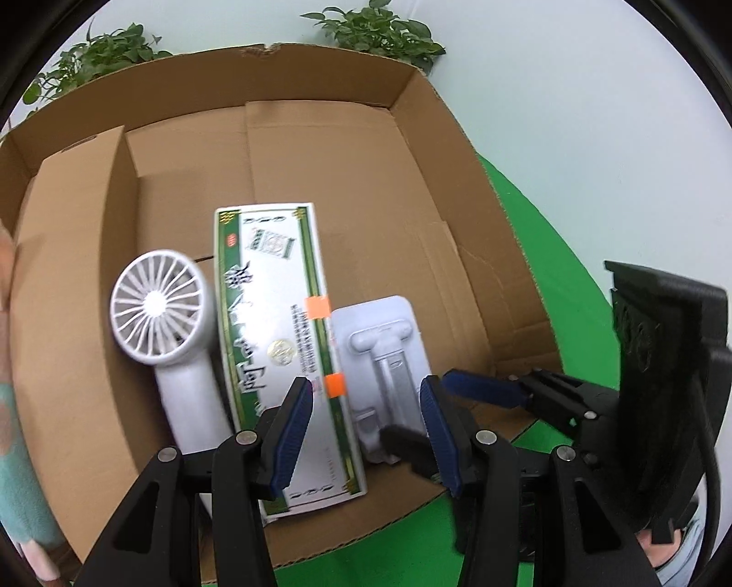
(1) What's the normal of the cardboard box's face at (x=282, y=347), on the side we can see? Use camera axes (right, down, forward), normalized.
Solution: x=0.36, y=-0.27, z=-0.89
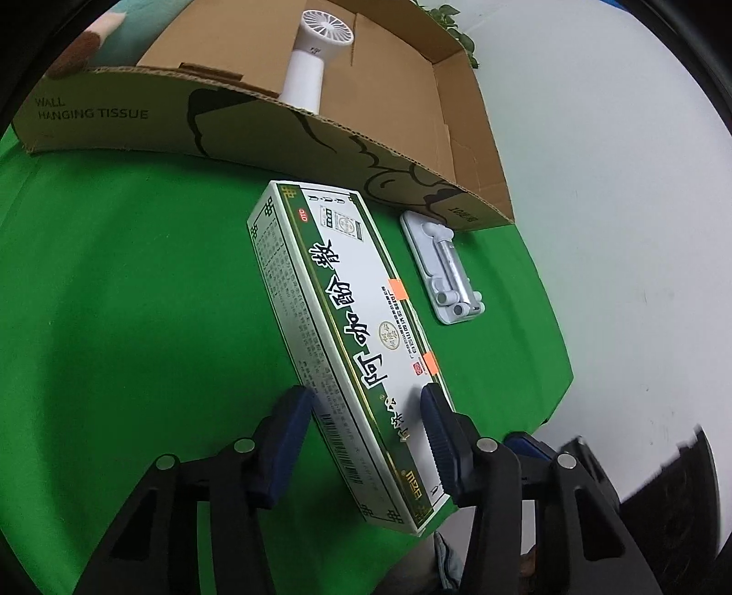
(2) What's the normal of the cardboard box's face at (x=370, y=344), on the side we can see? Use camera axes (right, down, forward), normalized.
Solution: x=0.62, y=-0.37, z=-0.69
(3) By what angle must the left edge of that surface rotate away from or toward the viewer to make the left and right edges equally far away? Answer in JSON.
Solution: {"turn": "away", "degrees": 41}
